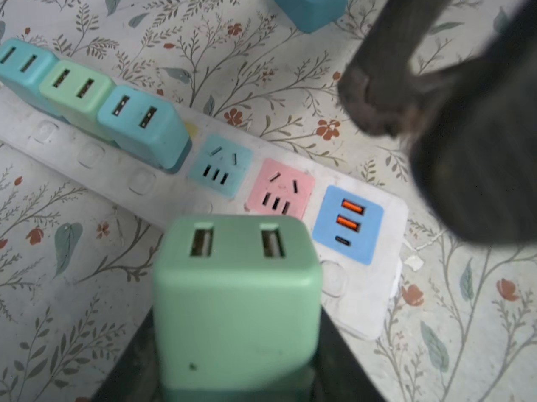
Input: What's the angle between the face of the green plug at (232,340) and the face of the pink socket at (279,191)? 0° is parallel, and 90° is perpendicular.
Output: 41°
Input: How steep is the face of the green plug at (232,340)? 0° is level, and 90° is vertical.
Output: 41°
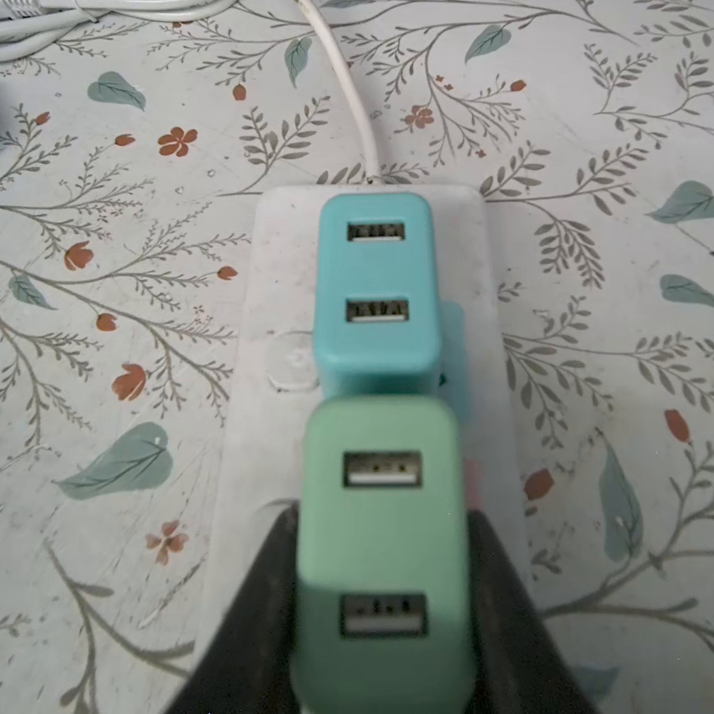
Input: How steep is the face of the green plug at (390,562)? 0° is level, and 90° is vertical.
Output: 3°
